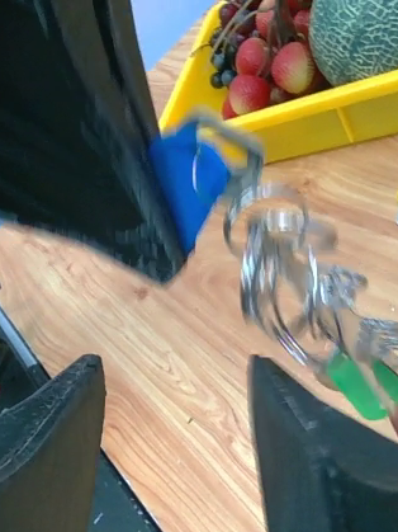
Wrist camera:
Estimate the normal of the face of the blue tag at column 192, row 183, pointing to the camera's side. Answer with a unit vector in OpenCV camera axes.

(-0.21, 0.63, -0.74)

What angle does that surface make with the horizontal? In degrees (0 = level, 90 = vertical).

78°.

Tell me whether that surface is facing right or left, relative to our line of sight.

Left.

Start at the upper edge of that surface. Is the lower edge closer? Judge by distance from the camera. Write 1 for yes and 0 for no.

0

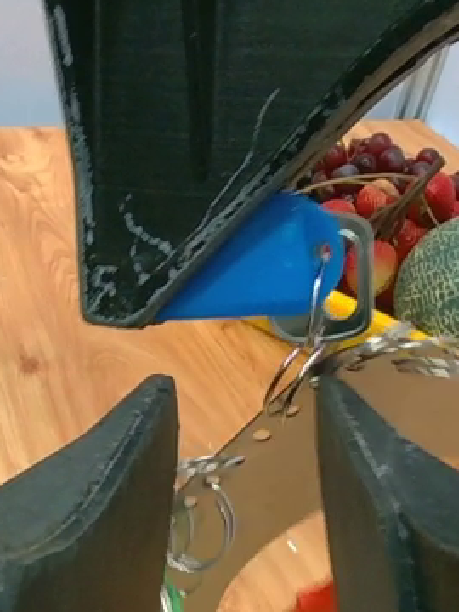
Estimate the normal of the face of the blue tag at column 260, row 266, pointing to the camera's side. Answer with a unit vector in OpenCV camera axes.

(-0.18, 0.25, -0.95)

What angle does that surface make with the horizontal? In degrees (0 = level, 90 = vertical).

71°.

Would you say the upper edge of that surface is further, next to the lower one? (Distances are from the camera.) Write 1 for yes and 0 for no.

0

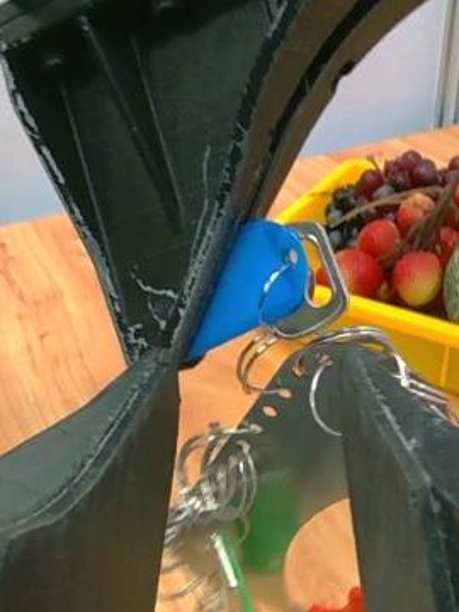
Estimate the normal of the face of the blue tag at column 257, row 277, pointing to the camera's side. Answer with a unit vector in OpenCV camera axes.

(-0.38, 0.10, -0.92)

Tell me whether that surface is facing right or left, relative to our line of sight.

Left.

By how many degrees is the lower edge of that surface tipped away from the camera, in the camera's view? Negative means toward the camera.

4

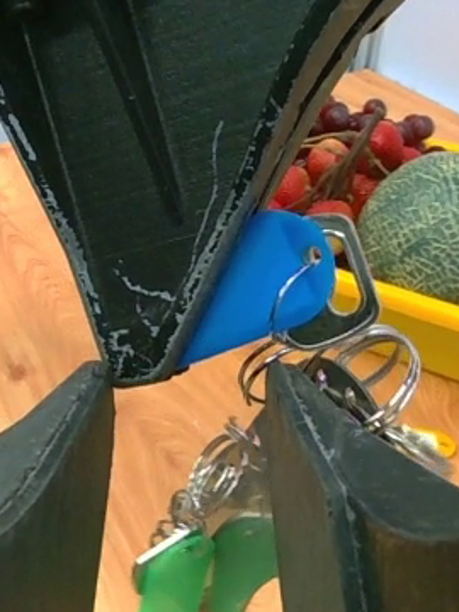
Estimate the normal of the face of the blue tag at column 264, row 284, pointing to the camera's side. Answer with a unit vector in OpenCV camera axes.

(-0.21, 0.19, -0.96)

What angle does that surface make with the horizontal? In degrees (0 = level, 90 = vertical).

65°.

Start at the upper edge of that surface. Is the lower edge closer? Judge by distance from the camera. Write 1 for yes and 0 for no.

0

